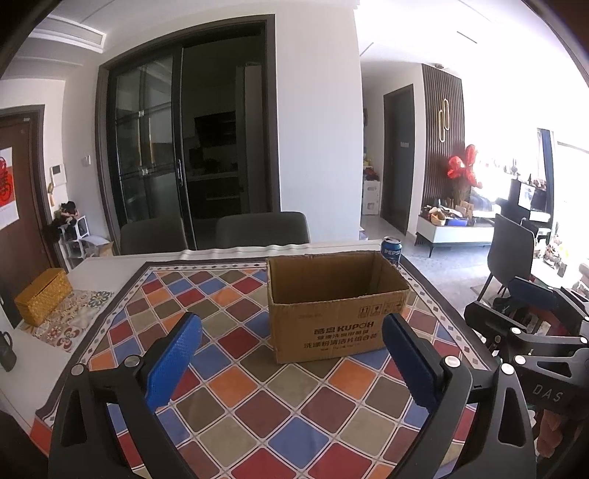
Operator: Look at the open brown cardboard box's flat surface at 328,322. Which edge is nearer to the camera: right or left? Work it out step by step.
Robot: Normal (right, down, forward): [0.10, 0.41, -0.91]
Result: left
